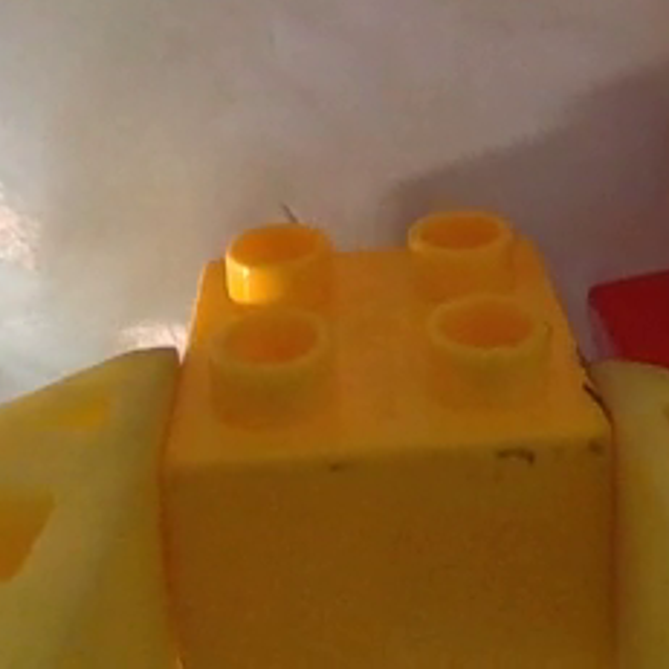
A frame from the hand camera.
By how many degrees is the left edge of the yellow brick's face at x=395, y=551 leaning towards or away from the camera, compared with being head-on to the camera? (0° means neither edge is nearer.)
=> 5° towards the camera
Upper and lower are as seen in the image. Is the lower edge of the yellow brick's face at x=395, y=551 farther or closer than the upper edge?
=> farther
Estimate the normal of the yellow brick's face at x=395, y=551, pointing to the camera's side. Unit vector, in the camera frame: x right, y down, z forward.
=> (0.02, 0.49, -0.87)
